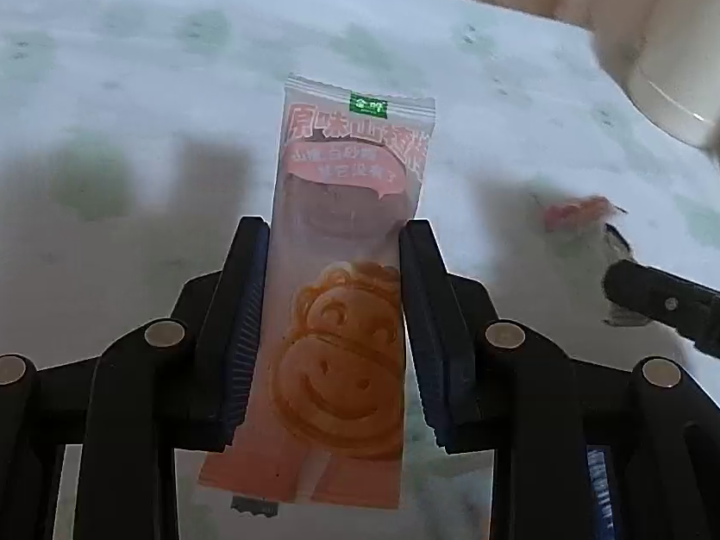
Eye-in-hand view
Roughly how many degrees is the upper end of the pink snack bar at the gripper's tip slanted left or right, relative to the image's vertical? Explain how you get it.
Ends: upper (349,82); lower (319,521)
Result: right by 4 degrees
